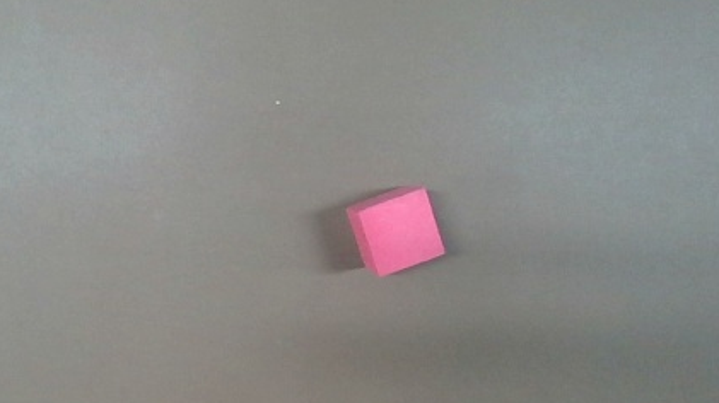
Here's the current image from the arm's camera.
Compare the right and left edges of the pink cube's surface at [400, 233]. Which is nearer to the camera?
the left edge
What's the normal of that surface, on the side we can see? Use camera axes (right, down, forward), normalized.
(0.15, 0.04, -0.99)
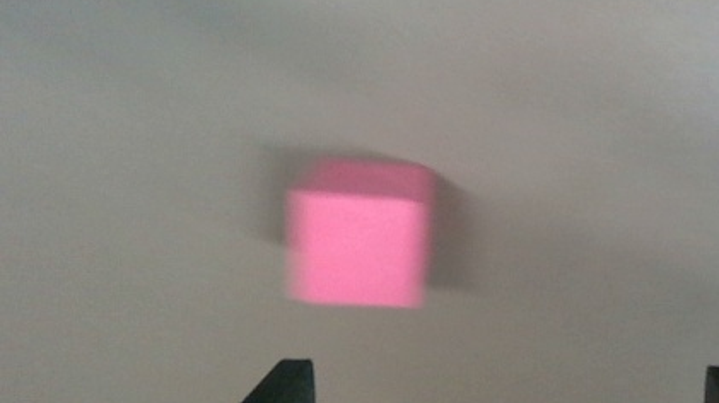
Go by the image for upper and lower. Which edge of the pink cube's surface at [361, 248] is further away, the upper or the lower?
the lower edge
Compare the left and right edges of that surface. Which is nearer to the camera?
the right edge
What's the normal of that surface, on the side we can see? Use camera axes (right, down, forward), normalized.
(-0.21, 0.31, -0.93)
